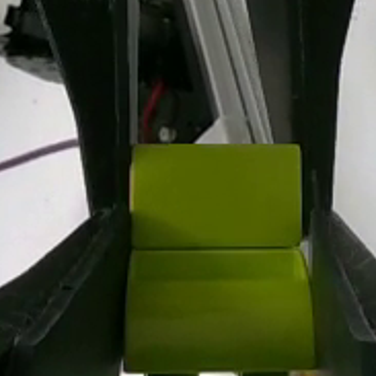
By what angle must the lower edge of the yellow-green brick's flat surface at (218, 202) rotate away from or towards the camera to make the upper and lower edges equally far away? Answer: Turn it 6° away from the camera
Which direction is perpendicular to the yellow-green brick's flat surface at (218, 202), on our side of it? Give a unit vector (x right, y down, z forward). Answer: x=-0.01, y=-0.12, z=-0.99
